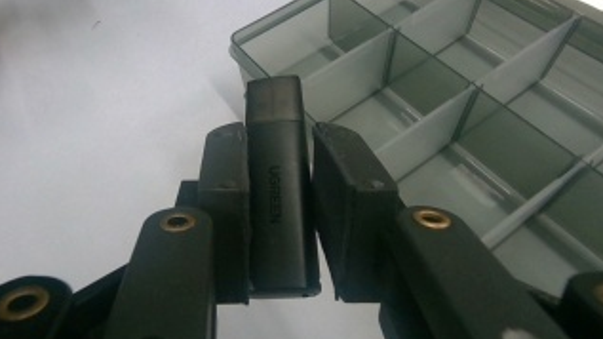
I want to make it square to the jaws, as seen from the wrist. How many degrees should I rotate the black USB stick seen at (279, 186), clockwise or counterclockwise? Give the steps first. Ends: upper (272, 78); lower (286, 296)
Axis, lower to upper (right, down, forward): [-0.08, -0.90, 0.43]
Fingers: [-0.12, -0.30, 0.95]
Result: turn it clockwise by 2 degrees
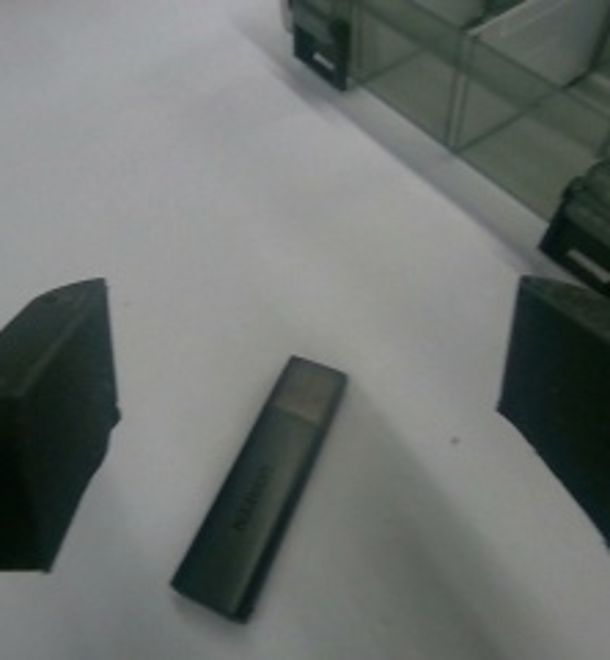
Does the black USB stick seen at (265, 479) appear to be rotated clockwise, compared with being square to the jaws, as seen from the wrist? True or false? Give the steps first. Ends: upper (319, 362); lower (205, 606)
Axis, lower to upper (right, down, forward): [0.38, -0.77, 0.51]
Fingers: [-0.06, -0.30, 0.95]
Result: true
